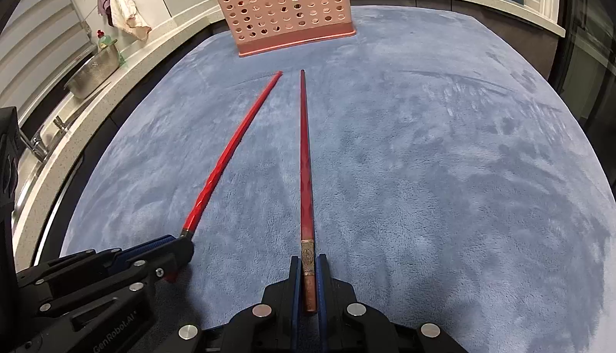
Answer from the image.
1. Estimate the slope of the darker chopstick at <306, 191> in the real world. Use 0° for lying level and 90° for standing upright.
1 degree.
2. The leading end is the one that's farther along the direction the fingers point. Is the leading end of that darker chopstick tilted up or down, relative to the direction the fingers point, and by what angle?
43 degrees up.
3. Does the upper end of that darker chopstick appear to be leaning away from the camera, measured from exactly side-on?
Yes.
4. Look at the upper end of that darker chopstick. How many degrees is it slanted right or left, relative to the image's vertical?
2 degrees left.
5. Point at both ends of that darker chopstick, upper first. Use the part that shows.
<302, 69> and <310, 314>
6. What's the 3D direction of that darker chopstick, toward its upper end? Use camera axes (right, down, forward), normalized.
x=-0.03, y=-0.77, z=0.64
